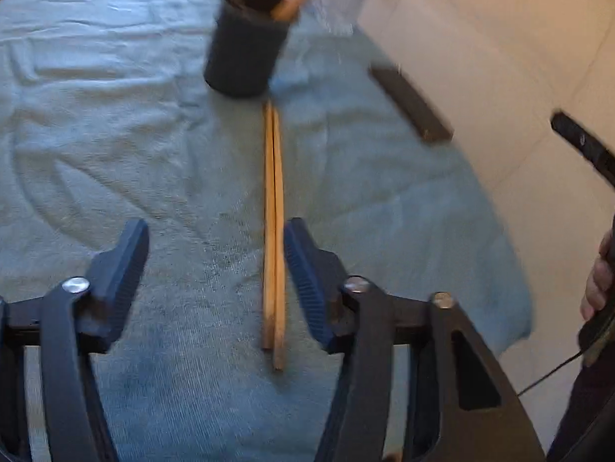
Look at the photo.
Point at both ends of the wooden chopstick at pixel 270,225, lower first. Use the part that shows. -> 266,349 and 267,100
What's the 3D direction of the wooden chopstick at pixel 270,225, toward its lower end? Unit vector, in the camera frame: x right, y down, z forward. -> [0.08, 0.89, -0.45]
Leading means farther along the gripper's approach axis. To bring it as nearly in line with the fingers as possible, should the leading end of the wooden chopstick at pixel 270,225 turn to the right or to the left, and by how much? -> turn it 7° to the left
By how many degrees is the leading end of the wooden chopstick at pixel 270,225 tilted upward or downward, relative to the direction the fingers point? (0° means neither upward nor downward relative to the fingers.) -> 32° upward
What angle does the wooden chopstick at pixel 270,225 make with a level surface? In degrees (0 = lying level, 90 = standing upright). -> 0°
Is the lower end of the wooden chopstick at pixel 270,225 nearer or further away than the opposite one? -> nearer
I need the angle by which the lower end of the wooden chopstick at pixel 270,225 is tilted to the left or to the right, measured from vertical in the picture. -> 0°
